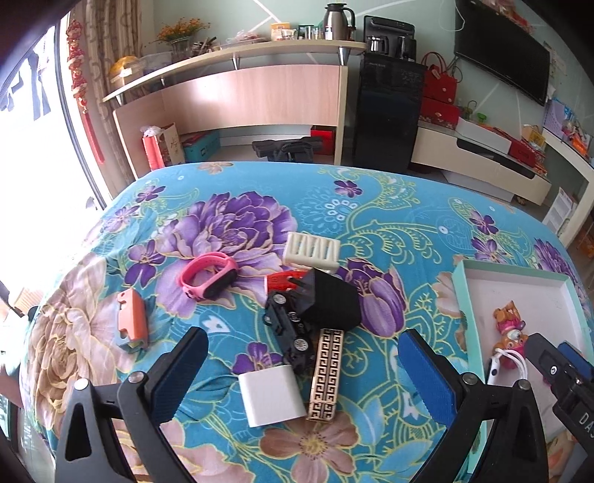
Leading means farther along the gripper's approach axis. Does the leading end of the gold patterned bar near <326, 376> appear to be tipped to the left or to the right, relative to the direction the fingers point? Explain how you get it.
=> Ends: upper <333, 329>; lower <319, 421>
Axis, lower to upper (right, down, forward): x=0.19, y=-0.67, z=0.72
Fingers: x=0.01, y=-0.18, z=0.98
Result: right
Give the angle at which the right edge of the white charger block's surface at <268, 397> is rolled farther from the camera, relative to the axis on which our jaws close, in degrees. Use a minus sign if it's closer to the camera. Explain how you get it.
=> Normal (right, down, forward): x=-0.01, y=-0.70, z=-0.71
Line between the fingertips: x=1.00, y=0.01, z=-0.01
Result: 0
